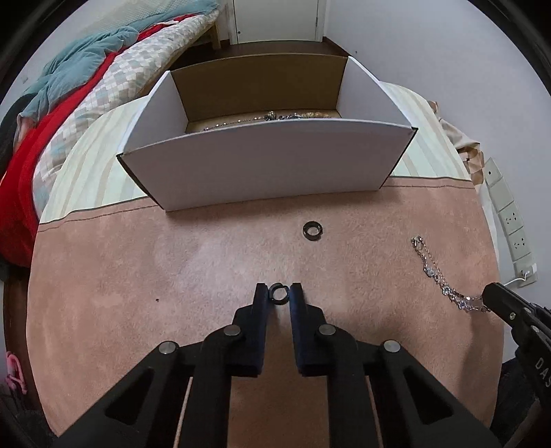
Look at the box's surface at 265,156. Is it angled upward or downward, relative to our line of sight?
downward
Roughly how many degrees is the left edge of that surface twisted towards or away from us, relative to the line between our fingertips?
towards us by 7 degrees
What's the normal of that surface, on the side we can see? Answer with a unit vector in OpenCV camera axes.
x=0.12, y=0.90, z=-0.42
